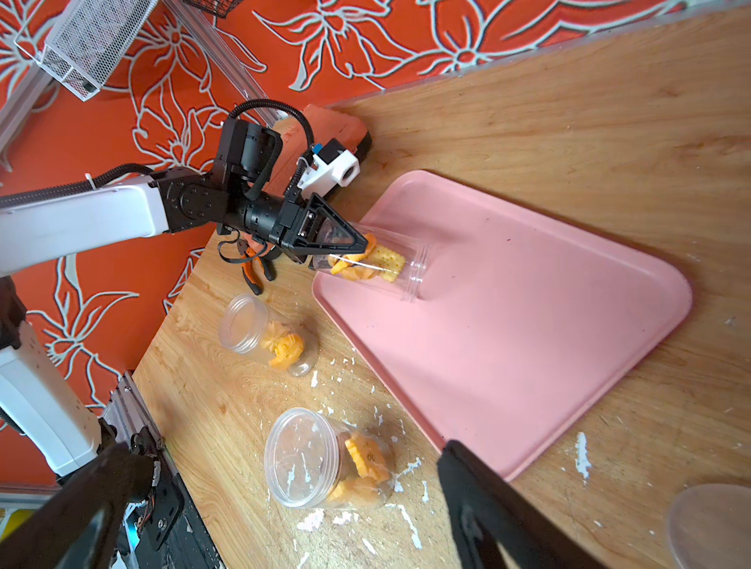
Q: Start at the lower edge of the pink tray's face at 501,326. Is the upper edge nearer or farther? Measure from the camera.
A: farther
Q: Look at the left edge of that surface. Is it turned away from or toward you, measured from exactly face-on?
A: away
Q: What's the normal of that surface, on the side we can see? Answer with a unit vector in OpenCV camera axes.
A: x=-0.43, y=-0.44, z=-0.79
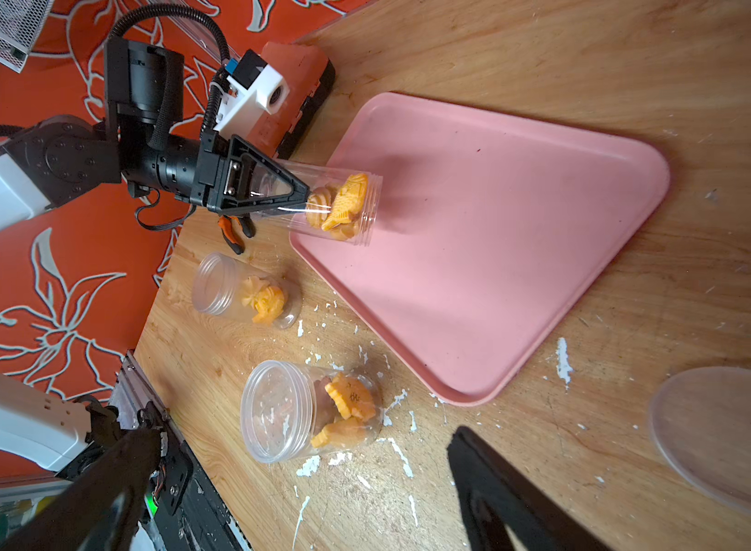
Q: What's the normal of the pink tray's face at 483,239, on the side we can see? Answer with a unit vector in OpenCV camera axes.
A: x=-0.49, y=-0.28, z=-0.83
